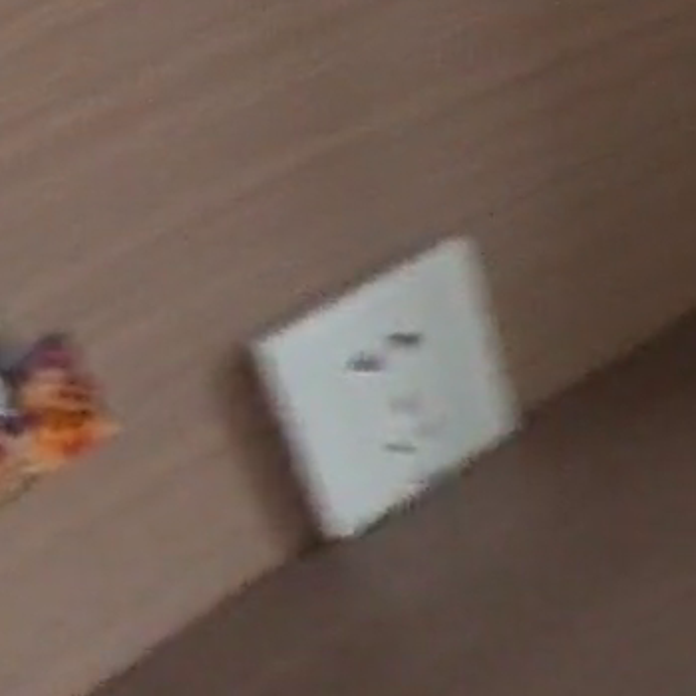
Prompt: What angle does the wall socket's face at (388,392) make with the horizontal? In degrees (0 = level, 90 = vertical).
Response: 89 deg

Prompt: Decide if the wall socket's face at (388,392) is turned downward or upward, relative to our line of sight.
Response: down

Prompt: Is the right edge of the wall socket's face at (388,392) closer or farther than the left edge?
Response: farther

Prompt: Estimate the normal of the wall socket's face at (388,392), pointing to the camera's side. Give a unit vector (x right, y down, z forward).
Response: (0.44, 0.27, -0.86)

